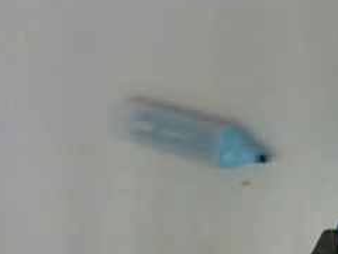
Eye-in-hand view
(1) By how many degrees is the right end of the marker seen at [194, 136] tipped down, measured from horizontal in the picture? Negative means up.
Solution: 17
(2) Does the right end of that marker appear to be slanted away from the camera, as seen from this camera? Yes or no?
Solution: No.
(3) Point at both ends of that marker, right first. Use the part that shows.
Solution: [268, 158] and [114, 111]
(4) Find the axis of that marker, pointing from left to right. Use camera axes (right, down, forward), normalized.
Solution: x=0.80, y=0.25, z=-0.55
